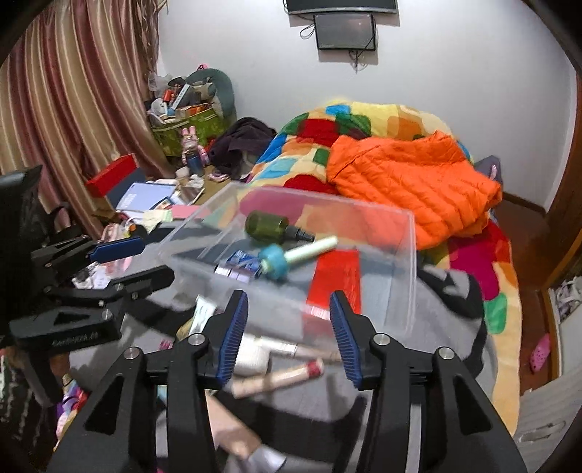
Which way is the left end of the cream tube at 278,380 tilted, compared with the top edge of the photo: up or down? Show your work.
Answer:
Ends: left 230,390; right 324,365
Result: down
